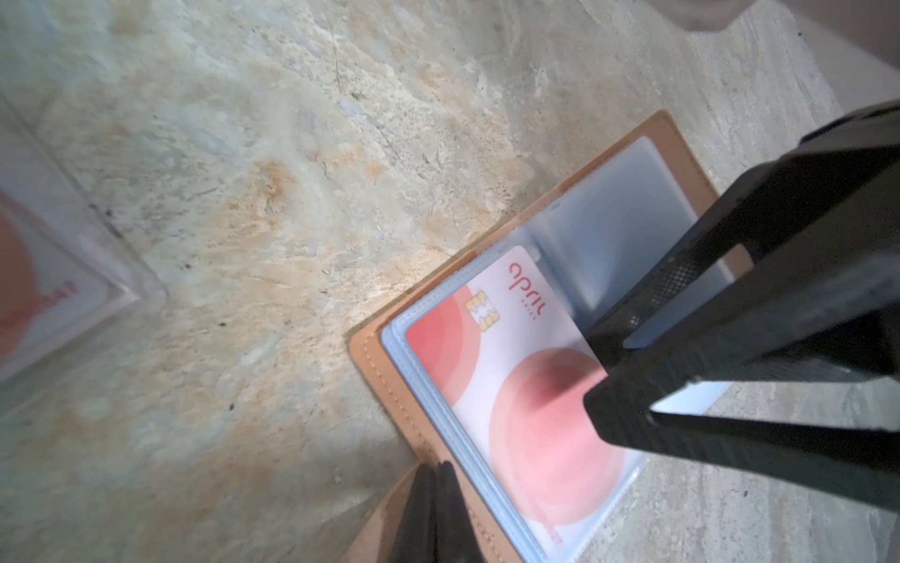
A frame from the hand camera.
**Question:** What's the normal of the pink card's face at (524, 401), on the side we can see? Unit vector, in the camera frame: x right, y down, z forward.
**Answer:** [0.37, -0.23, -0.90]

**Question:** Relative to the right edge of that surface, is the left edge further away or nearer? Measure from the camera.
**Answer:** Nearer

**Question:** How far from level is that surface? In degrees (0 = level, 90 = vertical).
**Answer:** 5°

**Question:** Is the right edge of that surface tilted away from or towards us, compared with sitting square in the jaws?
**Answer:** Away from us

